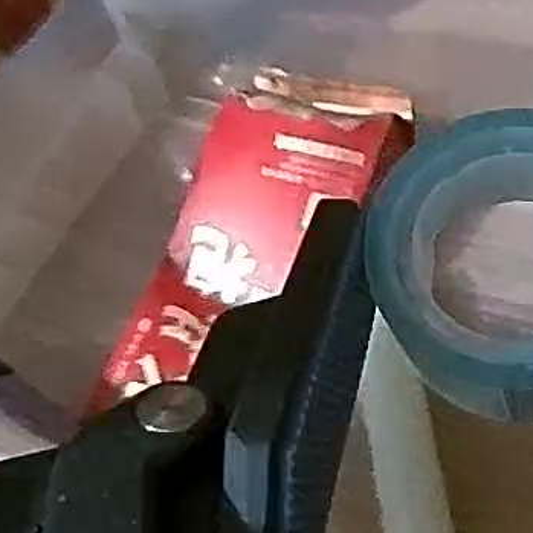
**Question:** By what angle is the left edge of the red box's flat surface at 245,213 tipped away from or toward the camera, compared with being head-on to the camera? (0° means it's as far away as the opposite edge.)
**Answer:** 28° away from the camera.

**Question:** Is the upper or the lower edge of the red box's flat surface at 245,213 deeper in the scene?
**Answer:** The upper edge.

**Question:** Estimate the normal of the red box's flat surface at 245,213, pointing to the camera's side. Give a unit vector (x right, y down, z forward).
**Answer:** x=-0.43, y=-0.30, z=-0.85

